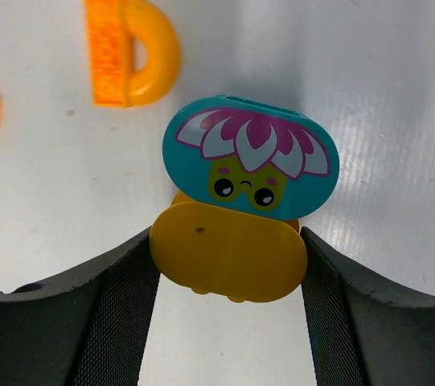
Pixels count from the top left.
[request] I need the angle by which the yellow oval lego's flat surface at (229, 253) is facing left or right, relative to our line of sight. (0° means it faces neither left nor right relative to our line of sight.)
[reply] Left by 7°.
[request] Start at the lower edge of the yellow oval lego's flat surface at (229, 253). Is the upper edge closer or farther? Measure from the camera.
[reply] Closer.
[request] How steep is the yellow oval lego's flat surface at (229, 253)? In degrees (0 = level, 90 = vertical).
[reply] 1°.
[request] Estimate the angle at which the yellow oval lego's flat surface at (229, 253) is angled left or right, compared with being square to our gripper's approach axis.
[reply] Left by 4°.
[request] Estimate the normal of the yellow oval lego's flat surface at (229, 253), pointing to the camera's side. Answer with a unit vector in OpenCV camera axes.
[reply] (-0.14, 0.32, -0.94)
